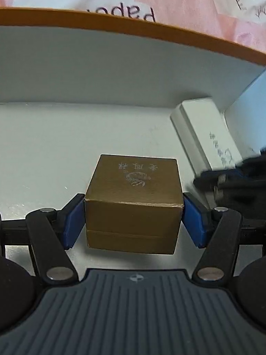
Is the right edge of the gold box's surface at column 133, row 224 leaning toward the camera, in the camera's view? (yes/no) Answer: yes
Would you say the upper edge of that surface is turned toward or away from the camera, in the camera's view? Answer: toward
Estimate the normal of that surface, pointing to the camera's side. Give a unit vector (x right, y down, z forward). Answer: (-0.11, 0.47, -0.88)
